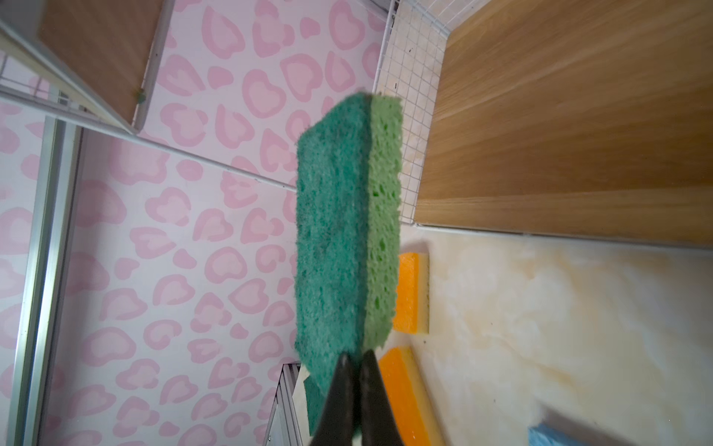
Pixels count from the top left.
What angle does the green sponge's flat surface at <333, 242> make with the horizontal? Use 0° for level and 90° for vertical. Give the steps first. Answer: Normal (right, down, forward): (-0.86, 0.01, -0.52)
Up: (-0.86, -0.19, -0.47)
Result: 12°
